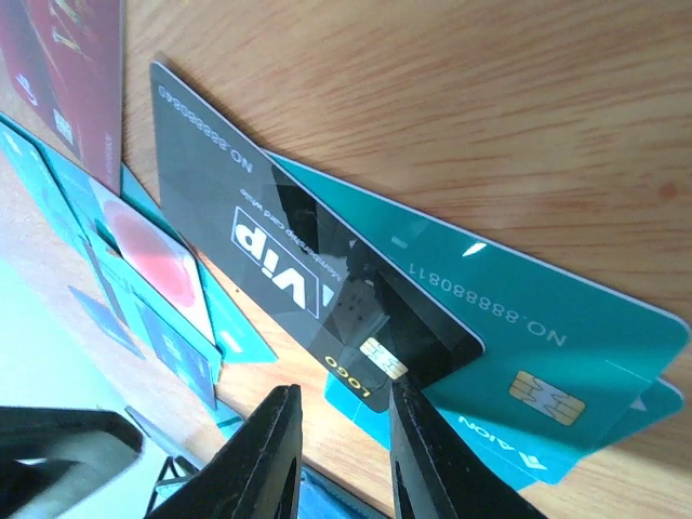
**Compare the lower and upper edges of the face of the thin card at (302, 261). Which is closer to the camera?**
the upper edge

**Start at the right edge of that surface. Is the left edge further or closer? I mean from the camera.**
further

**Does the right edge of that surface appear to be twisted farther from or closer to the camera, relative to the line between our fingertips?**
closer to the camera

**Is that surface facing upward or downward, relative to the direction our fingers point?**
downward

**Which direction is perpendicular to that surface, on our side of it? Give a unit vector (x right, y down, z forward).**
(-0.60, 0.57, -0.57)

